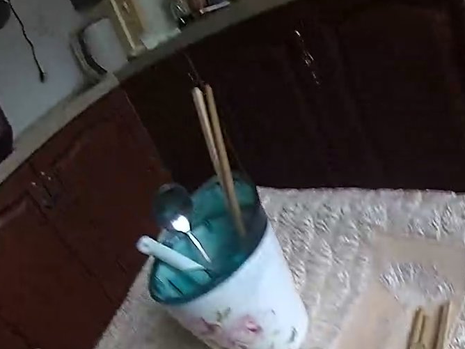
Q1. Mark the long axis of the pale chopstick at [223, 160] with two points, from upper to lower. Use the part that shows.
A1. [208, 83] and [241, 237]

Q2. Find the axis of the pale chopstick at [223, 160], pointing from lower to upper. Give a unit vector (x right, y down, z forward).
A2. [-0.25, -0.97, 0.09]

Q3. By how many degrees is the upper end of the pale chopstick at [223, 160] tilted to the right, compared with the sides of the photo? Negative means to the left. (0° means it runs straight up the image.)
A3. -12

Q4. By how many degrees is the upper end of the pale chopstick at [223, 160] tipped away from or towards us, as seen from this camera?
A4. away by 7°

